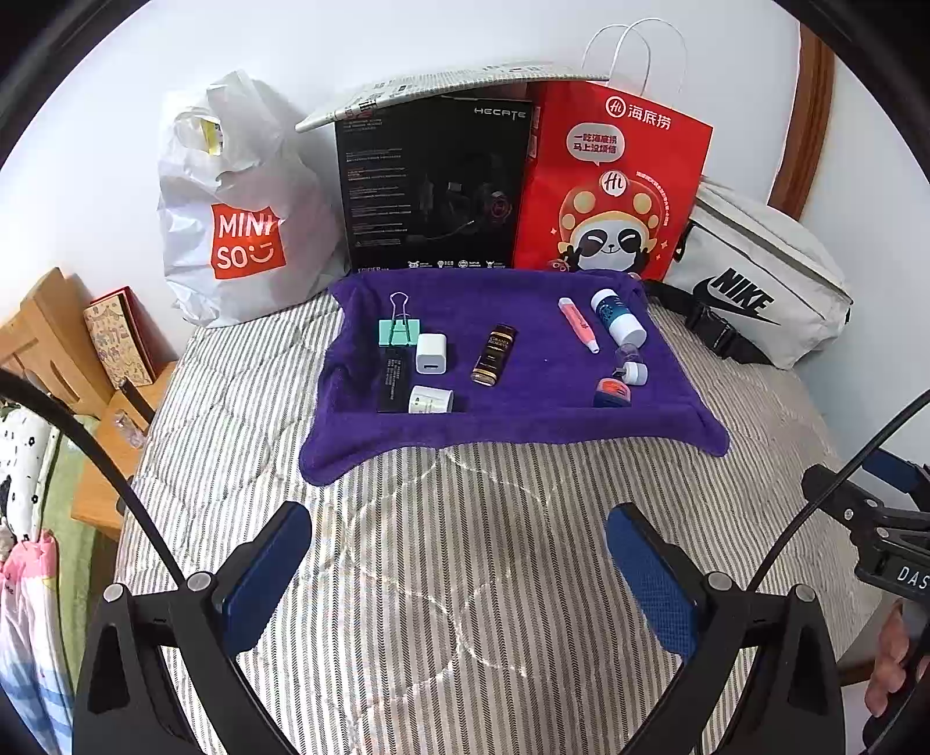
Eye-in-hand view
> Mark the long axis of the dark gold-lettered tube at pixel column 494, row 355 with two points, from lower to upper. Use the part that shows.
column 480, row 385 and column 508, row 325
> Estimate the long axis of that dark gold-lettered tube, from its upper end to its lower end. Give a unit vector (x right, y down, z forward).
[-0.36, 0.70, -0.61]
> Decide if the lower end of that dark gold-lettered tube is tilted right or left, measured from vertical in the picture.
Left
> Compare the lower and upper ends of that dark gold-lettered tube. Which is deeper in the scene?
Upper
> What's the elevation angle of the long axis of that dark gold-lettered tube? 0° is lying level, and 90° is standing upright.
2°
